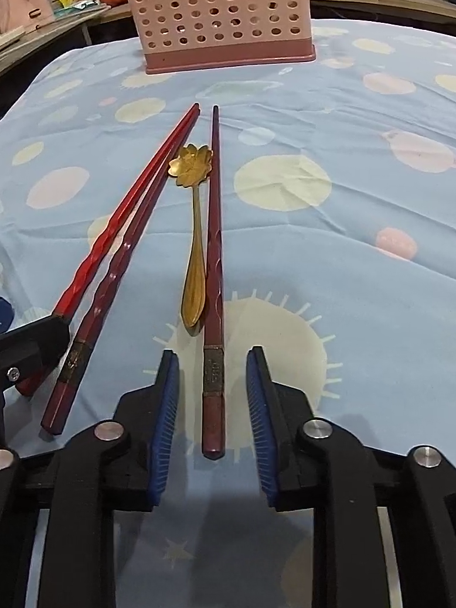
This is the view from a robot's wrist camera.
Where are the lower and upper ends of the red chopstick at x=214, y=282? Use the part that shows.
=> x=213, y=459 and x=215, y=105
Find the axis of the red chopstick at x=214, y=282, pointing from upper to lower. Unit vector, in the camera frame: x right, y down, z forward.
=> [0.02, 0.81, -0.58]
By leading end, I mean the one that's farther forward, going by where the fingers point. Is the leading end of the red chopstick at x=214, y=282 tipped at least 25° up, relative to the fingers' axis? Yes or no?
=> yes
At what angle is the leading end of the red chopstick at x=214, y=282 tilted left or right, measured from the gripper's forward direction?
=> 0°
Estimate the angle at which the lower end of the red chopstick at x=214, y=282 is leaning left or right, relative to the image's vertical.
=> 0°
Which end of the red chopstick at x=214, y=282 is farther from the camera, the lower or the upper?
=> the upper end
